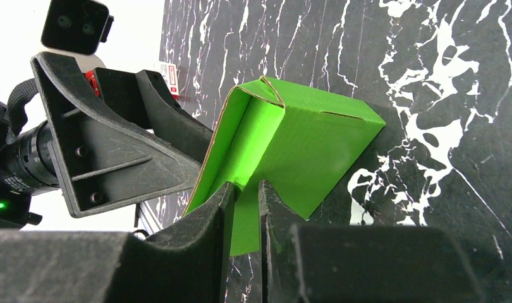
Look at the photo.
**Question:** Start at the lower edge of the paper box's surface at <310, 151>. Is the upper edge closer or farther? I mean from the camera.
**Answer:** Closer.

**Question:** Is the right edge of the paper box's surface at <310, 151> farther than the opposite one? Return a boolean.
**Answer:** True

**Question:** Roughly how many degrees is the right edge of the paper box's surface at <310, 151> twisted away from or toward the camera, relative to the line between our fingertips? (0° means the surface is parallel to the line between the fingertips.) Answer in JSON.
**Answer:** {"direction": "away", "degrees": 24}

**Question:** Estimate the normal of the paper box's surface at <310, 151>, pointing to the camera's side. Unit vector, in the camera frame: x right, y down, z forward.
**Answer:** (0.41, 0.62, -0.67)

